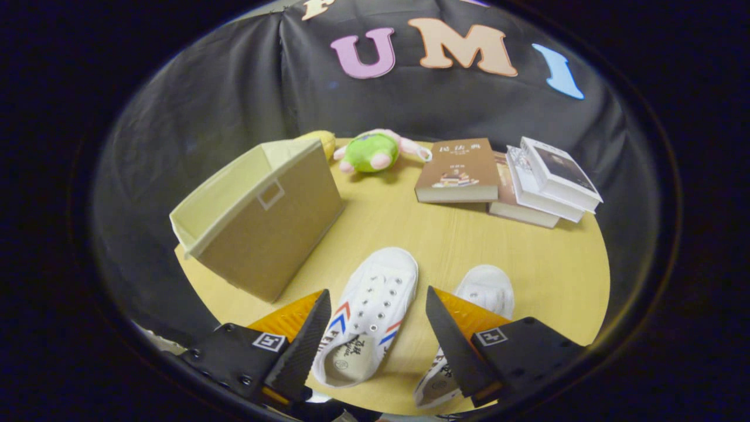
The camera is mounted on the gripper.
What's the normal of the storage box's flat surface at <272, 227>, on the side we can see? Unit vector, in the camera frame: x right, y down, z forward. x=0.91, y=0.20, z=-0.37
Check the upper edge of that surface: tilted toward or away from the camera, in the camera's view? Toward the camera.
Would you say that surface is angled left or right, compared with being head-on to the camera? Right.
